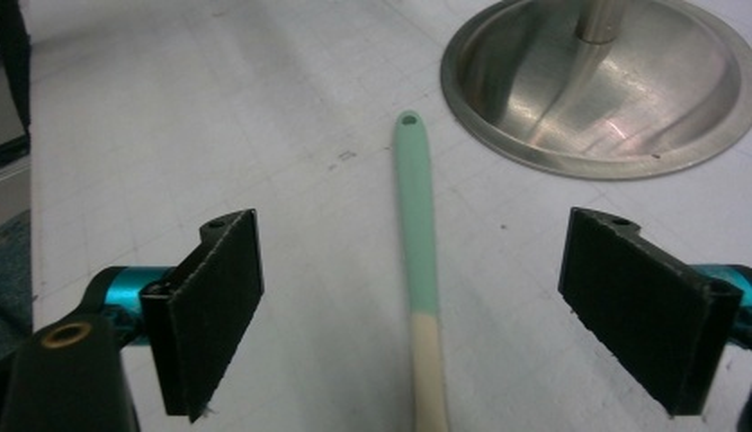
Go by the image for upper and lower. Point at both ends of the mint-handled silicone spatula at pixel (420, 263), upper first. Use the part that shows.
(409, 110) and (430, 431)
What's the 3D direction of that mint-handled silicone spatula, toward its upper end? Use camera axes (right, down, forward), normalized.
[0.00, -0.85, 0.53]
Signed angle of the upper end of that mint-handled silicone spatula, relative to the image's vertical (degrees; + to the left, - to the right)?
4
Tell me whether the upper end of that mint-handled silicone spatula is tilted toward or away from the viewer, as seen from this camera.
Away
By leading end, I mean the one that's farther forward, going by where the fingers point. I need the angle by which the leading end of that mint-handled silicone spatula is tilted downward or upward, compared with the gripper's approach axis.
40° up
